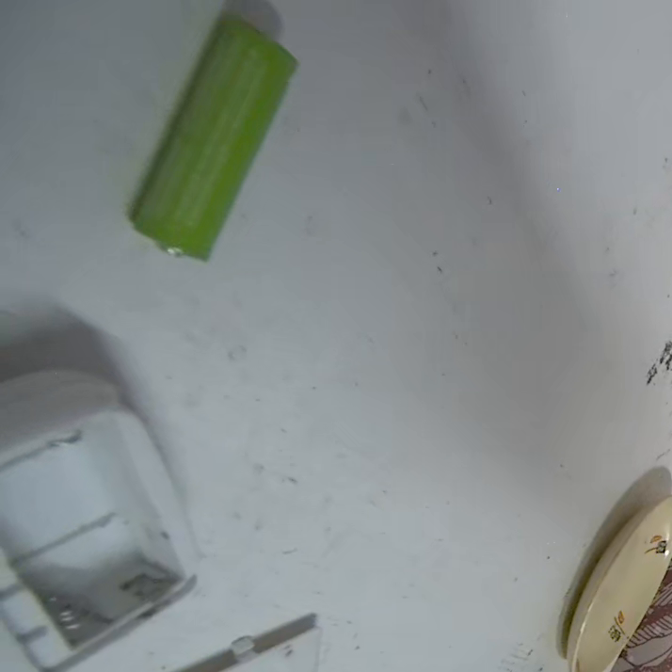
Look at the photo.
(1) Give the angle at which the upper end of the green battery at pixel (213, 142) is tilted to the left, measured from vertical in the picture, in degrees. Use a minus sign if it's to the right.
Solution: -24
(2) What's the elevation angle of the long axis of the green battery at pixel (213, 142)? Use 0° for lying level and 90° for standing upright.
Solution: 0 degrees
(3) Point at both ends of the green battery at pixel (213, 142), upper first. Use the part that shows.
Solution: (261, 32) and (165, 250)
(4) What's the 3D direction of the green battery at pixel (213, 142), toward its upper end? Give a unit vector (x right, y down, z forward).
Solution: [0.40, -0.91, -0.08]
